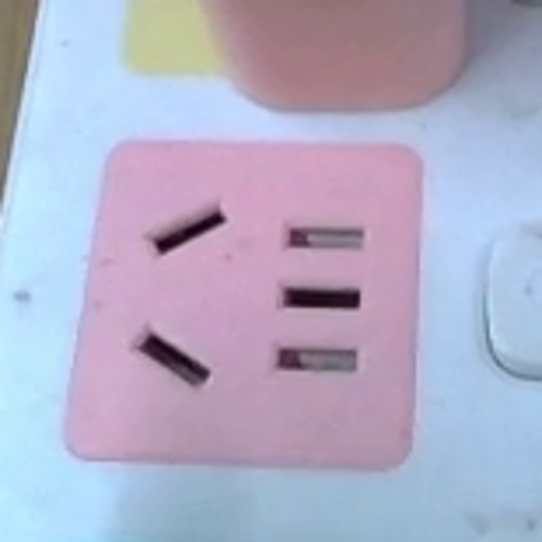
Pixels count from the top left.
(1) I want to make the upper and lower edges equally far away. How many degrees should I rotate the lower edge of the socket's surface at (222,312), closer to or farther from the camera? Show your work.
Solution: Normal (right, down, forward): x=-0.15, y=-0.33, z=-0.93
Result: turn it 18° farther from the camera
